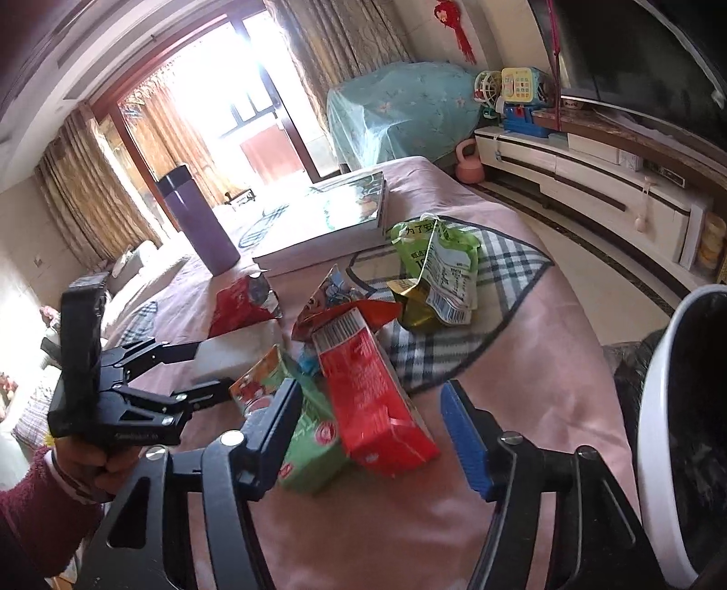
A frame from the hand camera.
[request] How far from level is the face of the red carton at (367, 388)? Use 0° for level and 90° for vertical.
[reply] 6 degrees
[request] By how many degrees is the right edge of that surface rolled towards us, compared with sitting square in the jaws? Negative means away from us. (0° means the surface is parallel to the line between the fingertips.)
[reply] 26
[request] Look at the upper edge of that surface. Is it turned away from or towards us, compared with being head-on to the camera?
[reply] away from us
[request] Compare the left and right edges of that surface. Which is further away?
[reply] the left edge
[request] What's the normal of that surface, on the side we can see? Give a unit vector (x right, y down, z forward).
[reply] (-0.45, -0.69, -0.57)
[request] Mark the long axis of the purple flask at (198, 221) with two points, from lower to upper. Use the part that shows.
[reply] (227, 270) and (171, 170)
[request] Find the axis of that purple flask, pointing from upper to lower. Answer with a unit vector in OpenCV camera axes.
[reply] (0.35, 0.78, 0.52)
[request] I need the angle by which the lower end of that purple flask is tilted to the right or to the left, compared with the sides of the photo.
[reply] 30 degrees to the right
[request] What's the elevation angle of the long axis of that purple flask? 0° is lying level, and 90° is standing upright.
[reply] 83 degrees
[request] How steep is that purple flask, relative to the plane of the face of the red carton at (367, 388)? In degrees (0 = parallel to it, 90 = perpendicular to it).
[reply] 82 degrees
